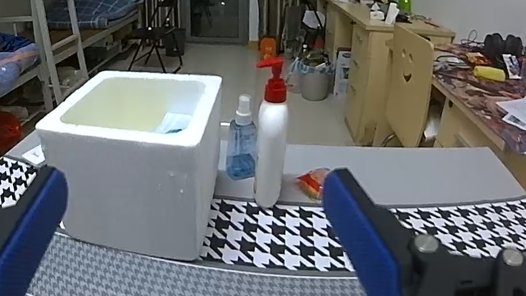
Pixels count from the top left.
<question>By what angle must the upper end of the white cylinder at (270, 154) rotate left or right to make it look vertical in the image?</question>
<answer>turn it left by 5 degrees</answer>
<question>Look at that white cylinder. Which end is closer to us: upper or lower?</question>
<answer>upper</answer>
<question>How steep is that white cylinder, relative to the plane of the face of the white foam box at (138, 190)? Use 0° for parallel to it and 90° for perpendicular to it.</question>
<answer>5 degrees</answer>
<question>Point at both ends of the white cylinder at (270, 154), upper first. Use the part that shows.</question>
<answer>(274, 101) and (265, 208)</answer>
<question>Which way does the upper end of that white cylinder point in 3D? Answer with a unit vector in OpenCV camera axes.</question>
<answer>(0.05, -0.89, -0.45)</answer>
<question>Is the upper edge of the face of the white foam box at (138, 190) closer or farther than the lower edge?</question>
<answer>closer</answer>
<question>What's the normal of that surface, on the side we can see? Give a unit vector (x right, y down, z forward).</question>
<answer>(-0.01, 0.53, -0.85)</answer>
